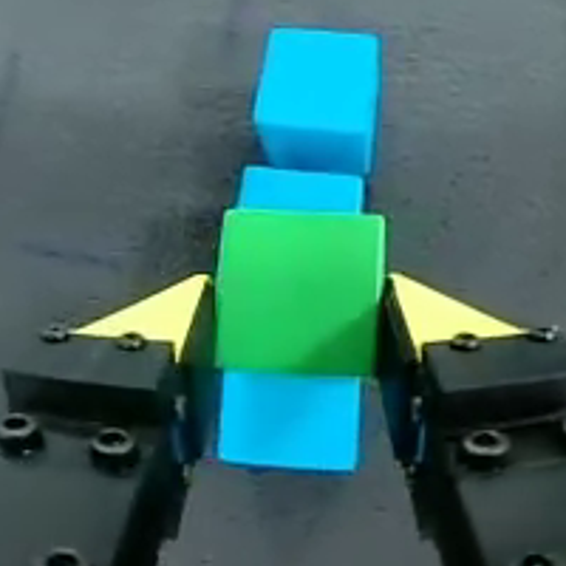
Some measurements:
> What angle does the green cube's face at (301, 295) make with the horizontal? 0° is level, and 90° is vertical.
6 degrees
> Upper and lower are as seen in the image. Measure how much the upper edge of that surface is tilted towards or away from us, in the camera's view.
6 degrees away
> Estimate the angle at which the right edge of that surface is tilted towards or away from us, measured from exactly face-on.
2 degrees towards
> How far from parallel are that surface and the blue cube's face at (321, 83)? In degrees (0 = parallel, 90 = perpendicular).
3 degrees
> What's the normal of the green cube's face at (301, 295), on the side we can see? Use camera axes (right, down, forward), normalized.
[-0.06, -0.12, -0.99]
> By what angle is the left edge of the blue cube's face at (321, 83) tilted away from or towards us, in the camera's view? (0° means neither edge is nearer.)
3 degrees away
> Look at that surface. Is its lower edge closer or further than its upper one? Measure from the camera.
closer
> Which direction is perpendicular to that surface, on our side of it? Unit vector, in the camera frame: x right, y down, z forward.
[-0.10, -0.15, -0.98]
